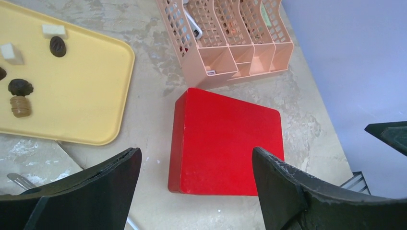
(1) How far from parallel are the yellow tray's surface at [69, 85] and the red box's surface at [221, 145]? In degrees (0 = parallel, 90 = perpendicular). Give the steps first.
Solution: Normal (right, down, forward): x=0.45, y=-0.30, z=-0.84
Other normal: x=0.45, y=-0.31, z=-0.84
Result: 0 deg
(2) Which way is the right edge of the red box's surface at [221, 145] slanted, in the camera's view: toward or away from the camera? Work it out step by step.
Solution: Normal (right, down, forward): x=0.45, y=-0.31, z=-0.84
Result: away
